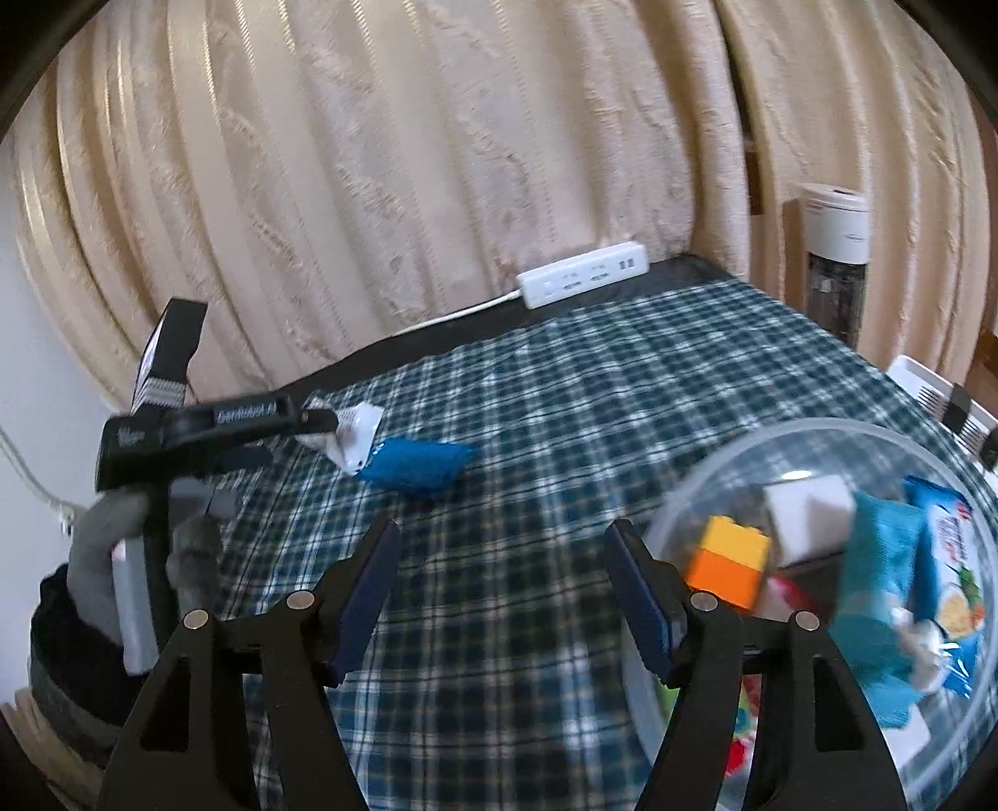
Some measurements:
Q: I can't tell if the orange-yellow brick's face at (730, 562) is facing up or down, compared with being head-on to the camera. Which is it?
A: Up.
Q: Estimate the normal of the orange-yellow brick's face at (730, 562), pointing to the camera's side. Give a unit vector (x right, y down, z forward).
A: (-0.14, -0.73, -0.67)
